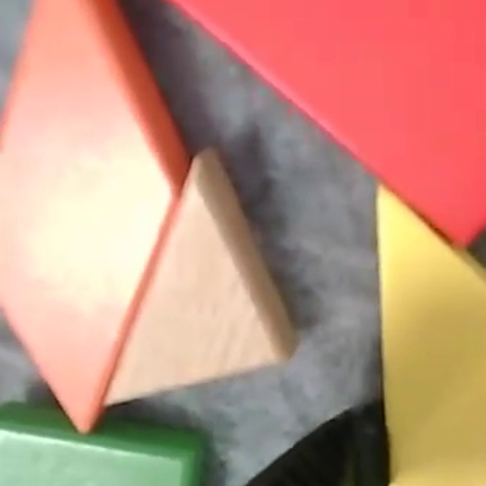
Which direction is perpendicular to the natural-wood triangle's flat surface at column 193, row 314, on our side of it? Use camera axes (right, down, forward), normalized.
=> (-0.35, 0.29, -0.89)
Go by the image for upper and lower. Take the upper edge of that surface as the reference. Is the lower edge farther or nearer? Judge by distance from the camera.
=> Farther
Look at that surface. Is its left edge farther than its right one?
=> Yes
